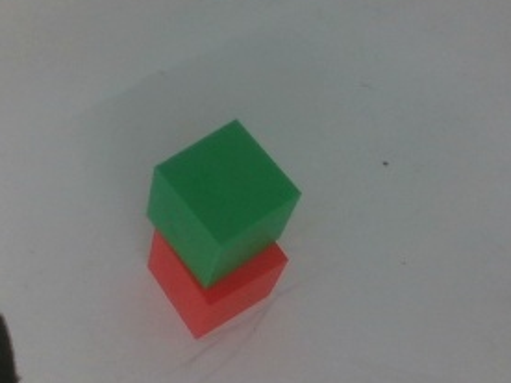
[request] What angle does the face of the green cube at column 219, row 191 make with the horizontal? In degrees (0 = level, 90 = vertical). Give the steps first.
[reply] Normal (right, down, forward): x=0.18, y=-0.37, z=-0.91
Up: x=0.14, y=-0.50, z=-0.86
Result: 8°
